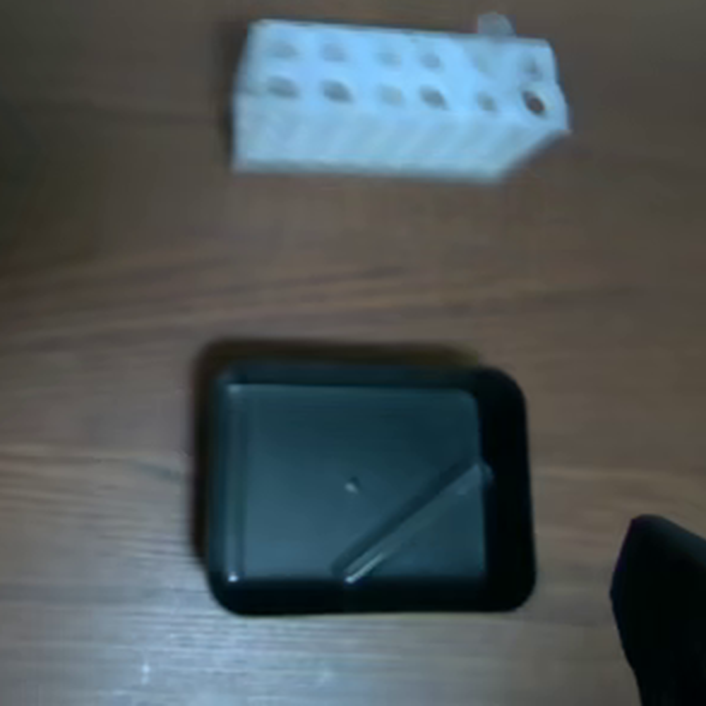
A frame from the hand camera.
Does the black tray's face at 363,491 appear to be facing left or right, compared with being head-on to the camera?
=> Right
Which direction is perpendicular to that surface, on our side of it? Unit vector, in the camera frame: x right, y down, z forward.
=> [0.31, -0.16, -0.94]
